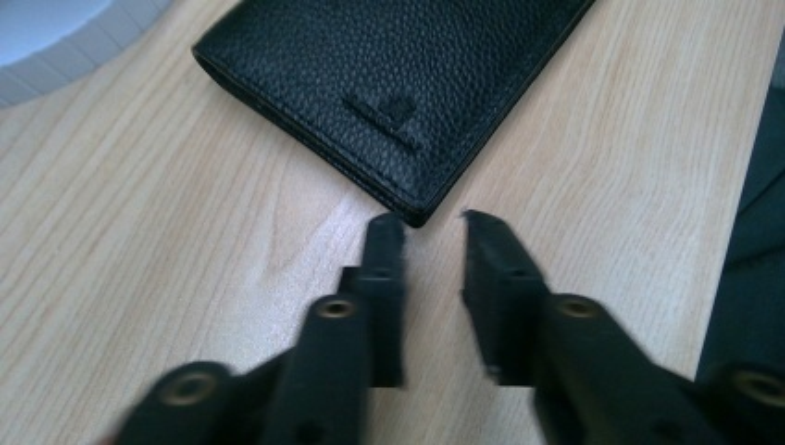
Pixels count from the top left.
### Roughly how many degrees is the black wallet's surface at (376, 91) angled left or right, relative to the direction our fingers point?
2 deg right

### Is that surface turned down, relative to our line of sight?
no

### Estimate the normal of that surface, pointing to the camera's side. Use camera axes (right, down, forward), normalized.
x=0.02, y=-0.24, z=-0.97

